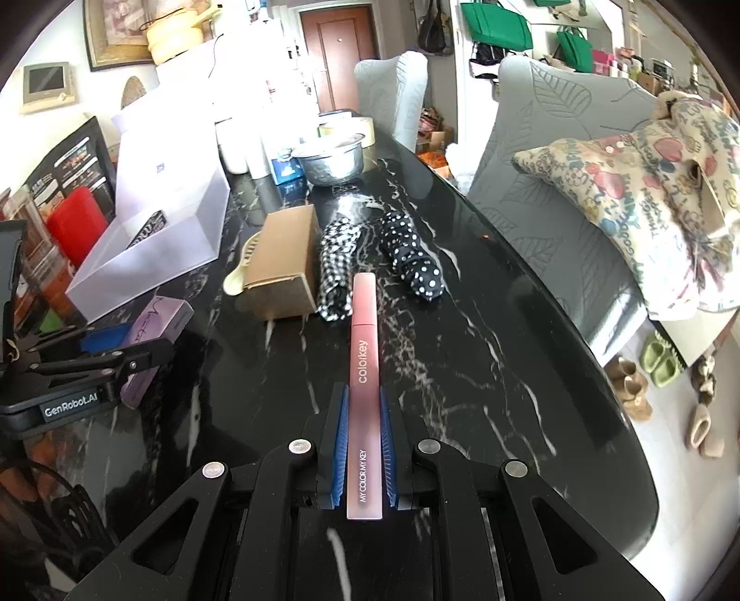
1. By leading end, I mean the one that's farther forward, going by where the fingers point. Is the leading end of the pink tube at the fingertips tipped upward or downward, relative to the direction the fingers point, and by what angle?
35° upward.
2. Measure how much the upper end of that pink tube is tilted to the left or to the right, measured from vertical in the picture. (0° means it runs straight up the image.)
0°.
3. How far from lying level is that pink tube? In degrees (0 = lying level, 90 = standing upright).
0°.
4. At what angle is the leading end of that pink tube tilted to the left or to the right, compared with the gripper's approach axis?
1° to the right.
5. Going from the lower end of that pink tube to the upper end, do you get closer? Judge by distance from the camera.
Nope.
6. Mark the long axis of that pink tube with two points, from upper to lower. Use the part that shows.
365,273 and 363,519
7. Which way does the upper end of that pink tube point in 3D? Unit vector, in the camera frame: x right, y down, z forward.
(-0.01, -0.73, 0.69)
